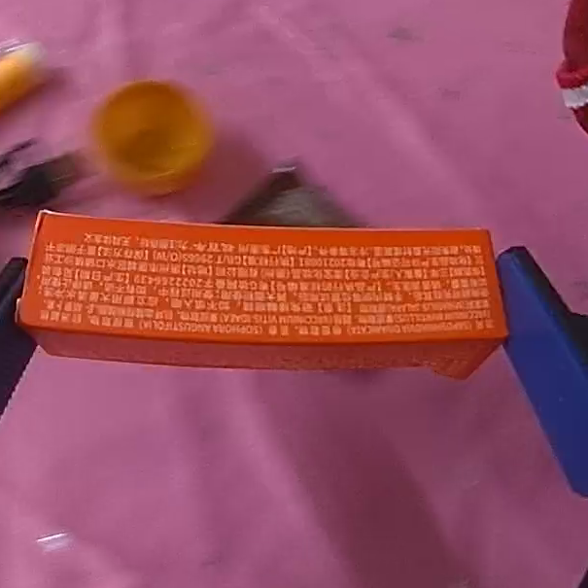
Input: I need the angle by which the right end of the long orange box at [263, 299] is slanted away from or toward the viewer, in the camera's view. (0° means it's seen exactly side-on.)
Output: Away from the viewer by 6°.
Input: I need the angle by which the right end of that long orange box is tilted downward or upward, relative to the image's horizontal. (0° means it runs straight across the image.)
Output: Downward by 2°.
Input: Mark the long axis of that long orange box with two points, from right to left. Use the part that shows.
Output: [506, 295] and [20, 280]
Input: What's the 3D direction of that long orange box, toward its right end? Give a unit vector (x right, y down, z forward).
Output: x=0.99, y=0.02, z=0.14
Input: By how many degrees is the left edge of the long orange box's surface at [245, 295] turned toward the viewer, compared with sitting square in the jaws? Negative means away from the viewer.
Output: 4
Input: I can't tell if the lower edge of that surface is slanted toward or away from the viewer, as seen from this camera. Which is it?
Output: Toward the viewer.
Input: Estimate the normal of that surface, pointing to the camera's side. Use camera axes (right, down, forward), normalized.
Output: x=0.13, y=-0.34, z=-0.93
